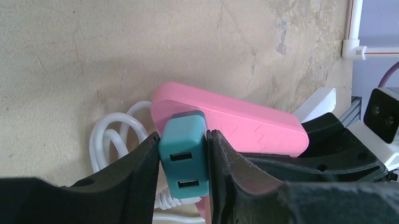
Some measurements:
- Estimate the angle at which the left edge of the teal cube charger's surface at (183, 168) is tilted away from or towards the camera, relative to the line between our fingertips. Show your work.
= Normal (right, down, forward): x=0.03, y=0.43, z=-0.90
Line between the fingertips: x=1.00, y=0.01, z=0.01
Result: towards the camera by 1 degree
